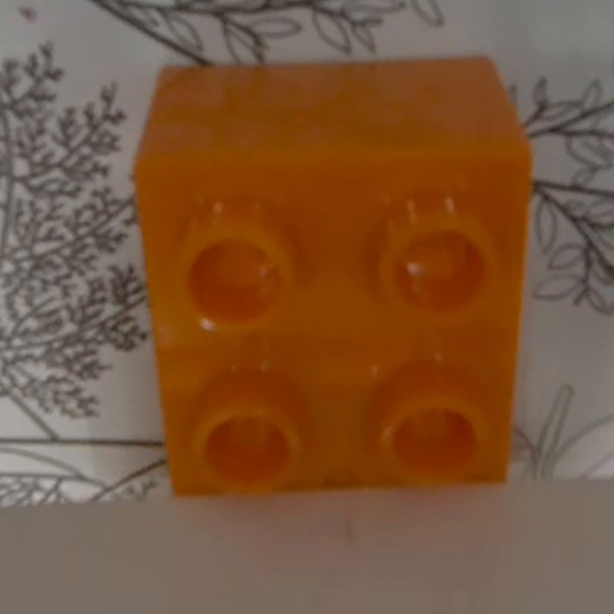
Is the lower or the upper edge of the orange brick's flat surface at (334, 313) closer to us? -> upper
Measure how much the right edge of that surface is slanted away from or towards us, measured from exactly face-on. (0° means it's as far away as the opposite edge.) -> away by 4°
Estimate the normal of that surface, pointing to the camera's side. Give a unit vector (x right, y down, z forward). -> [0.03, 0.51, -0.86]
